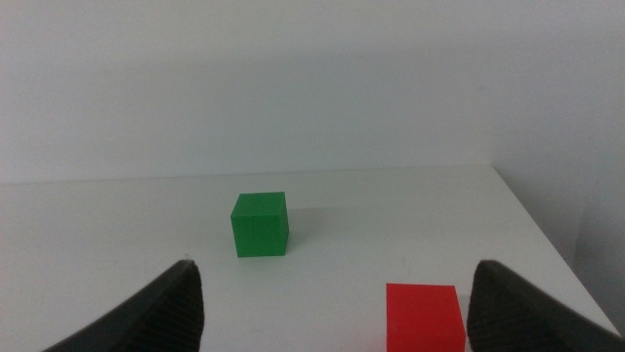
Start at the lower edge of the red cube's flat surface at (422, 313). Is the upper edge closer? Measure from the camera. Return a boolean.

False

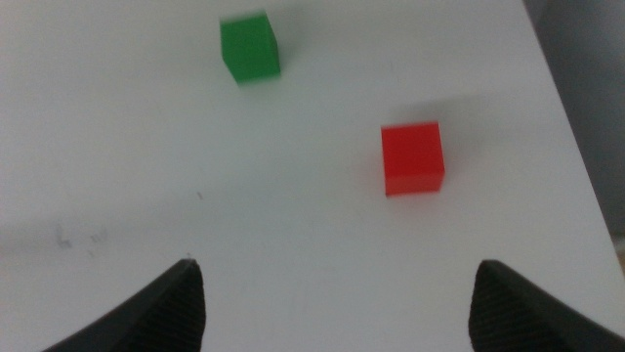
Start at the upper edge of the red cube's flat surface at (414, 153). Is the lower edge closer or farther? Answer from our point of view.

Closer

